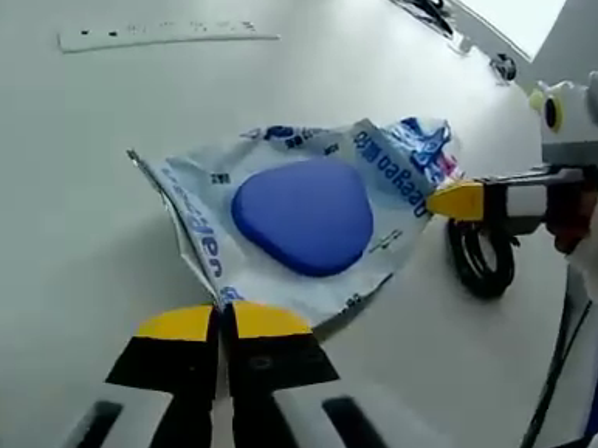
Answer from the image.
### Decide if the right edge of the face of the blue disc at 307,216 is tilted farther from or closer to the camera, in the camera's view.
farther from the camera

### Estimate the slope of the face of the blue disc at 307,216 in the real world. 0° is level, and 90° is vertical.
9°

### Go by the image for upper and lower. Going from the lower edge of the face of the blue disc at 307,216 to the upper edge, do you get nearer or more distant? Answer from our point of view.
more distant

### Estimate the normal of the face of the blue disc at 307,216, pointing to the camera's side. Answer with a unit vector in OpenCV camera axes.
x=0.52, y=-0.42, z=-0.74

